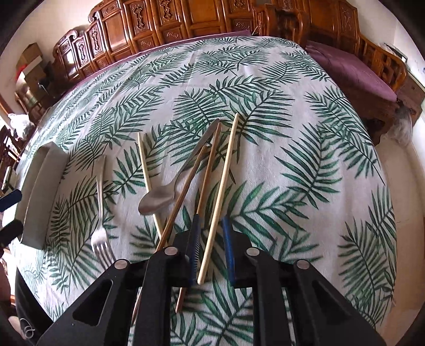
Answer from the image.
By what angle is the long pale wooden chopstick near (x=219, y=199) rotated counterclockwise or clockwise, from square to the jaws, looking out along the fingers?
CW by 16°.
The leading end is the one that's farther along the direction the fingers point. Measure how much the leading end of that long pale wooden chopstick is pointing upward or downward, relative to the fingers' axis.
Up by 50°.
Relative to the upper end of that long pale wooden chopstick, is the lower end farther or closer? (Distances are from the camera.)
Closer.
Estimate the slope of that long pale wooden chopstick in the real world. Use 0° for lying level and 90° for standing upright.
0°.
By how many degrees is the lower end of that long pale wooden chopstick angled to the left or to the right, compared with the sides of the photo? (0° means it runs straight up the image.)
Left by 12°.
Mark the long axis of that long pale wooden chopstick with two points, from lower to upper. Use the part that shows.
(x=200, y=284) and (x=236, y=113)
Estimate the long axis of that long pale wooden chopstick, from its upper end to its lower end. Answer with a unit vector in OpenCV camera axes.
[-0.21, 0.87, -0.45]
